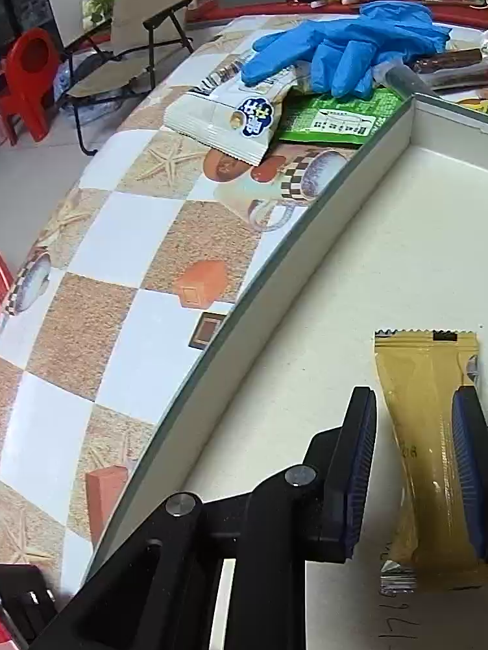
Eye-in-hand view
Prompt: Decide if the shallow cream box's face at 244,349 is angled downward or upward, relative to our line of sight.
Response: Down.

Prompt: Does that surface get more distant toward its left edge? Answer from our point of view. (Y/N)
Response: N

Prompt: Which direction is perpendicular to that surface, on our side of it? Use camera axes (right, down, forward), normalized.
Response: x=0.77, y=0.38, z=-0.51

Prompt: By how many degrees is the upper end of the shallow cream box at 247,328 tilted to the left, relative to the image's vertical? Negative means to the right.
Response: -34

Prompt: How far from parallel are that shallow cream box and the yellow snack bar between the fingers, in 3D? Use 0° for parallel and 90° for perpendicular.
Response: 25°.

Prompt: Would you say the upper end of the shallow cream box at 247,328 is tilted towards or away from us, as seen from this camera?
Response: Away.

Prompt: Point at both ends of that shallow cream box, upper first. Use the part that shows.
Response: 424,105 and 110,571

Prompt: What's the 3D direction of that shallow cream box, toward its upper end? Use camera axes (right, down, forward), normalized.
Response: x=0.56, y=-0.79, z=0.25

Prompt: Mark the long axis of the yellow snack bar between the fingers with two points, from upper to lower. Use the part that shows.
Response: 422,328 and 433,591

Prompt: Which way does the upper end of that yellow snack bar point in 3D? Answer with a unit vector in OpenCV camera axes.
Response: x=0.21, y=-0.83, z=0.51

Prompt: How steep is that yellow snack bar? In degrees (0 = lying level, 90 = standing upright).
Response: 6°.

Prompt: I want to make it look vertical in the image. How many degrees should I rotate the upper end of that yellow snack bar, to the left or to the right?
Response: Turn it right by 3°.

